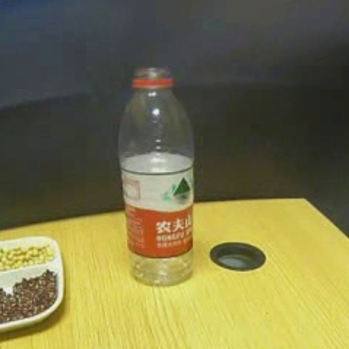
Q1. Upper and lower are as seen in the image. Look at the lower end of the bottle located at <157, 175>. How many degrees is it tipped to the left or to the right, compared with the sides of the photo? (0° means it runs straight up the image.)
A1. 2 deg right

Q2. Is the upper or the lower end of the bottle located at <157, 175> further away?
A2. lower

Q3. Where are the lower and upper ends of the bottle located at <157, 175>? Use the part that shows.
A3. <159, 285> and <152, 67>

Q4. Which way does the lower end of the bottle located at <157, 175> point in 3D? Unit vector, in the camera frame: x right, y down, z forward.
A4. (0.00, 0.99, 0.16)

